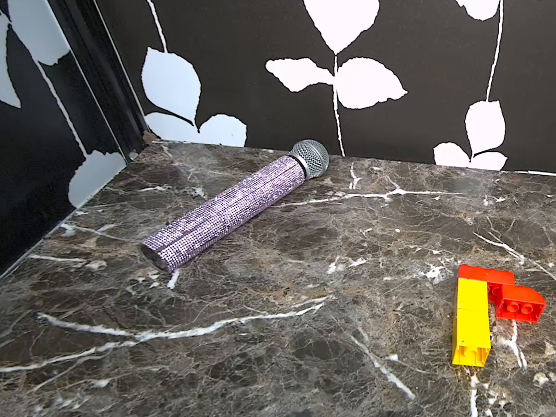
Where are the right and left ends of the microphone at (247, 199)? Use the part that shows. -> (325, 148) and (152, 262)
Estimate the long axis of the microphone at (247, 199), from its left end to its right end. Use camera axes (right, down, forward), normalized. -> (0.68, -0.55, 0.49)
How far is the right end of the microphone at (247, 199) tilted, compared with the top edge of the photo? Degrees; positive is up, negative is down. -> 33
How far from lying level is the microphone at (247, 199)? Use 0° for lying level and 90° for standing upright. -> 3°
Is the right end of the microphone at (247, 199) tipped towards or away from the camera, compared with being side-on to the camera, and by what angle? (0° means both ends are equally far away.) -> 28° away from the camera
